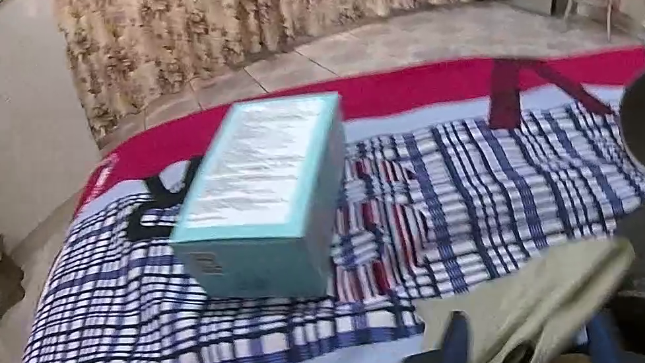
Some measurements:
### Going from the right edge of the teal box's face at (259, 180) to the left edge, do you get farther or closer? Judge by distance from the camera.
farther

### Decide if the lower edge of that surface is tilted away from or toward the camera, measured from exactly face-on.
toward the camera

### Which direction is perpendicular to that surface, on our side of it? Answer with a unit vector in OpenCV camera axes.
[-0.20, -0.72, -0.67]

